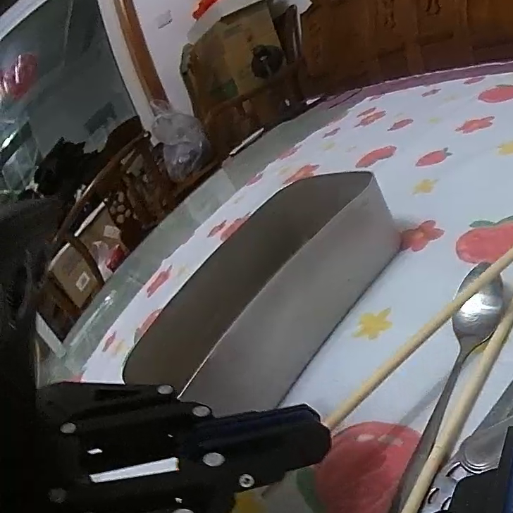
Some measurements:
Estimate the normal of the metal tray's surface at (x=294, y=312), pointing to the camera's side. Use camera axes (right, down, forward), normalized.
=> (0.47, 0.07, -0.88)
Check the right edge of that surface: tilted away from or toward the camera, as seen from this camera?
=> Away
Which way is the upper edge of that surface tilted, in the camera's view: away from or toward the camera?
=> Toward
